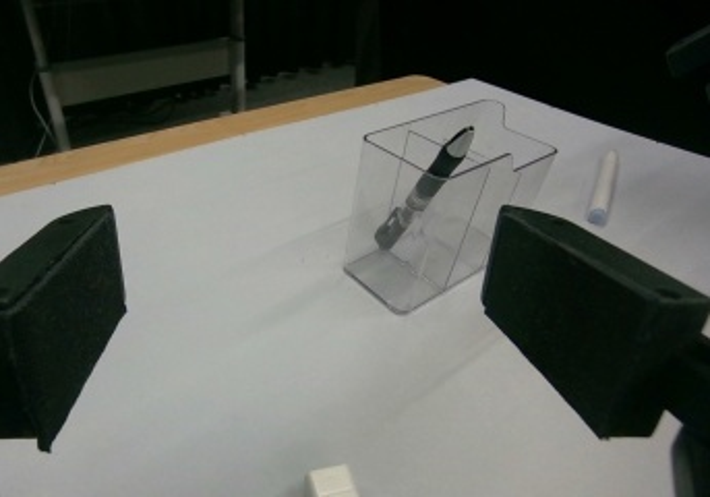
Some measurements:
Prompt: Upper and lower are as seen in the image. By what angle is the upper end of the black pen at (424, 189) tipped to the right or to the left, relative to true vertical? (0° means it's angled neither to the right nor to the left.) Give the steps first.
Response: Ends: upper (474, 128); lower (379, 245)
Axis, lower to upper (right, down, forward): x=0.38, y=-0.53, z=-0.76
Up: x=0.13, y=-0.78, z=-0.61
Result: right by 19°

